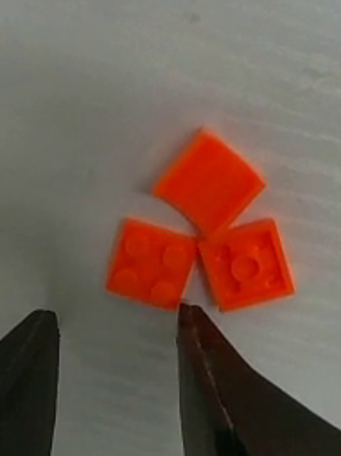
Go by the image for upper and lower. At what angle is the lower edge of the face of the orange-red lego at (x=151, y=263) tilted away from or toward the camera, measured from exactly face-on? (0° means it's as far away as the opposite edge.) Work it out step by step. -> Normal (right, down, forward): [-0.07, 0.26, -0.96]
Result: 18 degrees away
